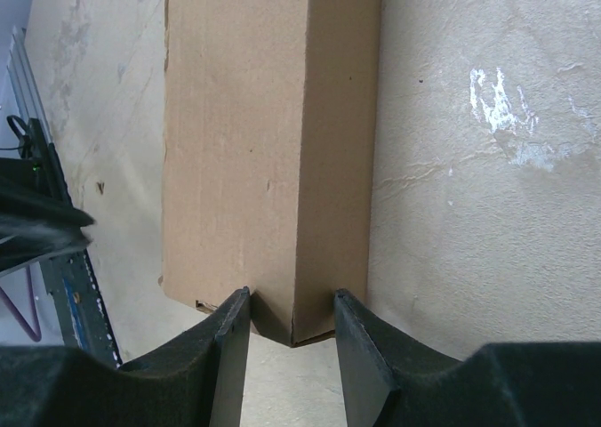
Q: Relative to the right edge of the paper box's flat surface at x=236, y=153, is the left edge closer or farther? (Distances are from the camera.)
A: Farther.
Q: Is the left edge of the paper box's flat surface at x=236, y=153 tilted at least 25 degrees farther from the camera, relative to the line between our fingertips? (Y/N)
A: Y
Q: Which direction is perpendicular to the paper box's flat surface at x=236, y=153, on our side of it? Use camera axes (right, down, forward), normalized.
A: x=-0.68, y=0.00, z=-0.73
